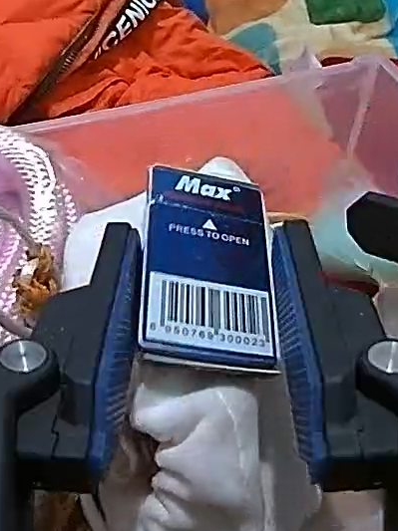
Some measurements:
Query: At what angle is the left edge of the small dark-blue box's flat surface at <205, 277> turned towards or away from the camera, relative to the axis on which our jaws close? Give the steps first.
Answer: Normal (right, down, forward): (0.29, -0.53, -0.80)
Line between the fingertips: (1.00, 0.01, -0.01)
Result: 17 degrees towards
